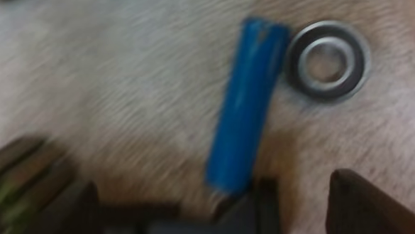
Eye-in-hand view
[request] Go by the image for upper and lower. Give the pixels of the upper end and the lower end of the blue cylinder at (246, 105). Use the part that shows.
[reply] (268, 20) and (224, 192)
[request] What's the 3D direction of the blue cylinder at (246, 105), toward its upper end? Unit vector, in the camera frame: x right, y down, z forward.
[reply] x=0.21, y=-0.91, z=-0.35
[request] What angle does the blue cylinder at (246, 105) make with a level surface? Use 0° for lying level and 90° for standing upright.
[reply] 5°
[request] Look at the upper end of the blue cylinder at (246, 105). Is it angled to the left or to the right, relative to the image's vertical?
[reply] right
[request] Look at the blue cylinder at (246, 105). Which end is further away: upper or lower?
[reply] lower
